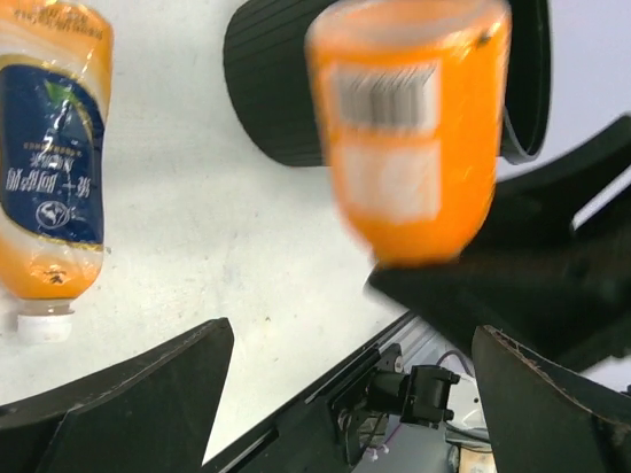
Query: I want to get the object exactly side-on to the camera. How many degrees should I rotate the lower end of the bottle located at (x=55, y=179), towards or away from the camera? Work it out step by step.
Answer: Ends: lower (x=46, y=341); upper (x=65, y=0)
Axis, upper to lower (right, down, forward): [-0.09, 1.00, -0.05]
Result: turn it away from the camera by 6 degrees
